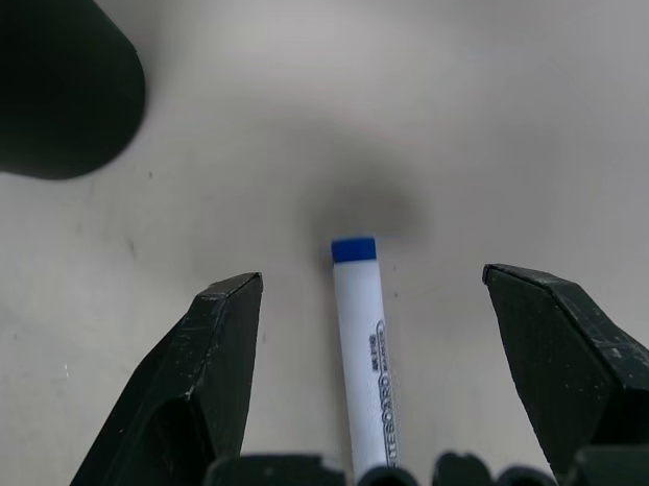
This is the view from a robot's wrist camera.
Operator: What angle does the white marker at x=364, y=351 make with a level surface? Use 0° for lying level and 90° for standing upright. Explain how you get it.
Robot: Ends: lower x=377, y=480; upper x=352, y=238
Axis, upper to lower (right, down, forward): [0.10, 0.99, -0.01]
Up: [-0.09, -0.09, -0.99]
Result: 5 degrees
